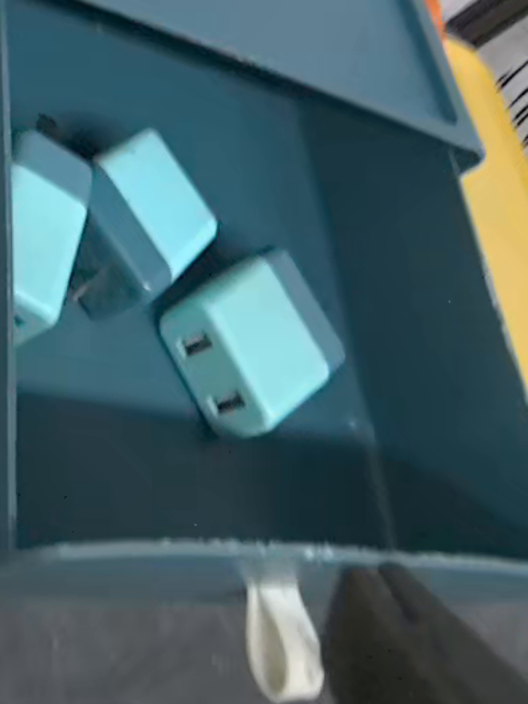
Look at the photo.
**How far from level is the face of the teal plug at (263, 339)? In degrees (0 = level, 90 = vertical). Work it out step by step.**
Normal (right, down, forward): x=0.67, y=-0.21, z=-0.71
Up: x=0.69, y=-0.34, z=-0.64
Result: 9°.

